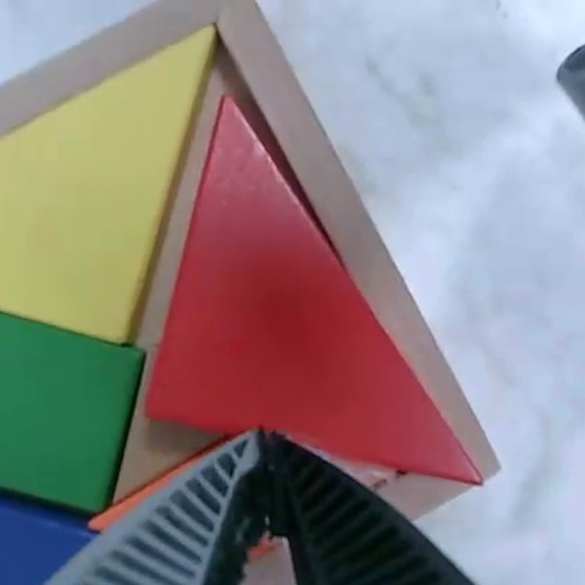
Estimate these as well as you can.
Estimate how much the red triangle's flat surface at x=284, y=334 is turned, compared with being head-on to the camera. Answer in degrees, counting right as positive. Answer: -1
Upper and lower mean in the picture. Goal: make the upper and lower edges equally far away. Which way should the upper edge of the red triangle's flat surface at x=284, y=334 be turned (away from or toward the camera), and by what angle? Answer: Turn it 1° toward the camera.
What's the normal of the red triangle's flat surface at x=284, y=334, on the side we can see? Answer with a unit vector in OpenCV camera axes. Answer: (-0.01, -0.08, -1.00)
